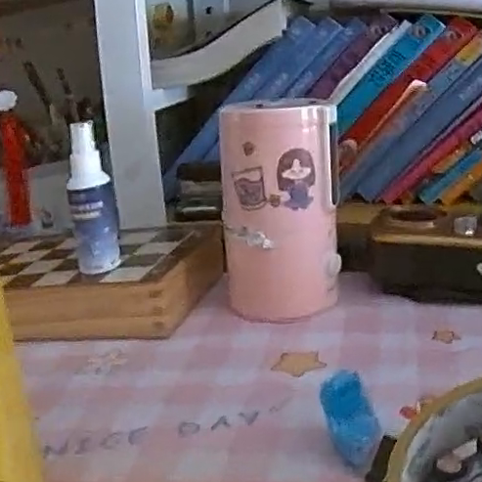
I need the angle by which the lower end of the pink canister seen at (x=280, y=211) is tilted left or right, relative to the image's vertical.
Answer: 4° right
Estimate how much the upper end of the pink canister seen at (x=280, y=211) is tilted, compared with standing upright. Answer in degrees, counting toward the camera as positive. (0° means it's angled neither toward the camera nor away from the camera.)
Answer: 0
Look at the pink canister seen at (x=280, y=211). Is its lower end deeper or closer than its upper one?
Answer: Deeper
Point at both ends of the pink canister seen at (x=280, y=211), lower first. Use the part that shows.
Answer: (x=289, y=322) and (x=272, y=100)
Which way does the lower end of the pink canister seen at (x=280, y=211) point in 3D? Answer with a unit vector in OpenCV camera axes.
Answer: (0.11, 0.95, 0.28)
